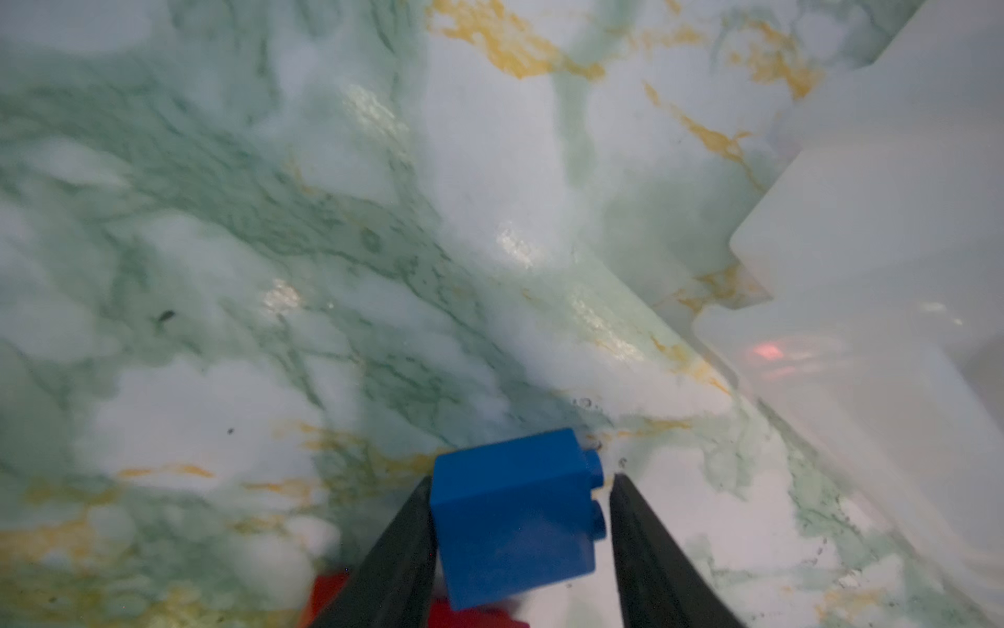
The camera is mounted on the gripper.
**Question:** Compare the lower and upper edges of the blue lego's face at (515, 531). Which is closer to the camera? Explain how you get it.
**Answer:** Normal (right, down, forward): (0.11, 0.25, -0.96)
Result: the upper edge

